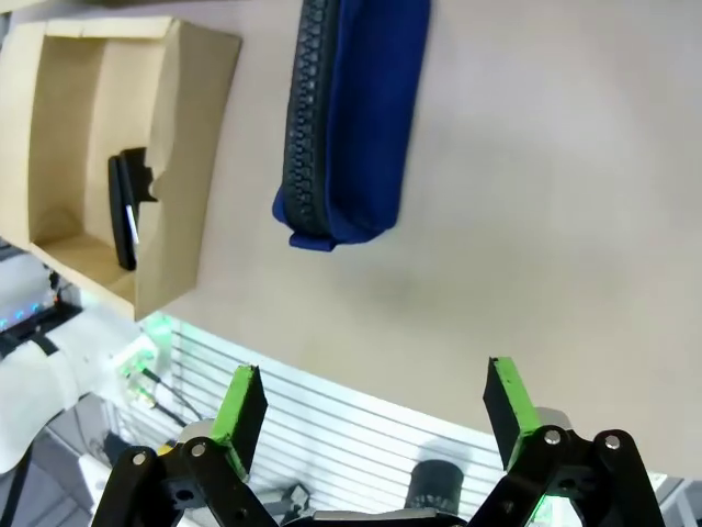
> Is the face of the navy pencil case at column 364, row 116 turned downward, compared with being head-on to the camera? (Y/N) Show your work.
Normal (right, down, forward): [0.68, 0.40, -0.62]
Result: Y
